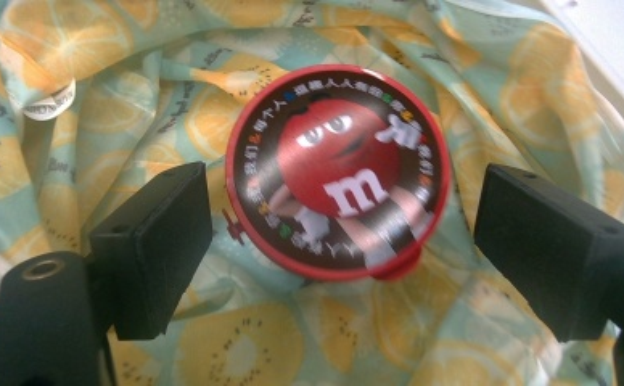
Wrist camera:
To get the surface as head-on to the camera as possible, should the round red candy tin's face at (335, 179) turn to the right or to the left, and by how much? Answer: turn it 4° left
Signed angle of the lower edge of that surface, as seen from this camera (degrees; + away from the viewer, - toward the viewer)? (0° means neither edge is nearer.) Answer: -15
